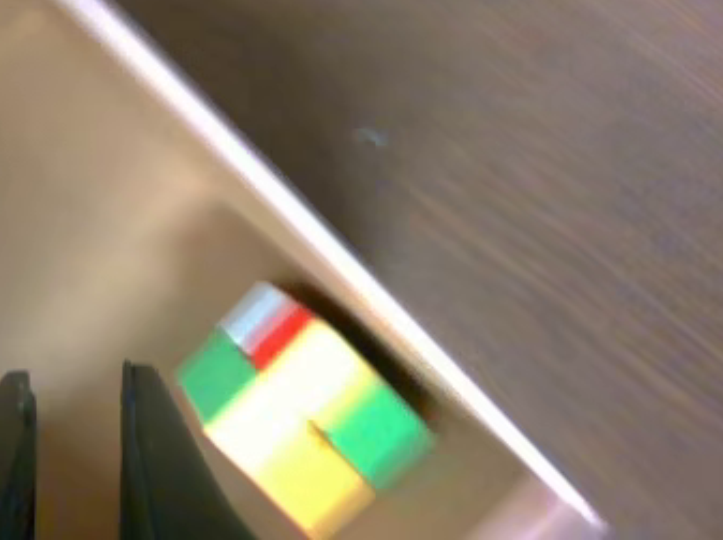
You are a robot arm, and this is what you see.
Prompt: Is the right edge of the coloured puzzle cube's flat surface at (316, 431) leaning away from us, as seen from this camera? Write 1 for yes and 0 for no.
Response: 1

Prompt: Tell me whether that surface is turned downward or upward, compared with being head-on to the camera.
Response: Down.

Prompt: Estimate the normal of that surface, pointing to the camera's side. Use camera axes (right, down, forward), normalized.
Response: (0.33, 0.16, -0.93)

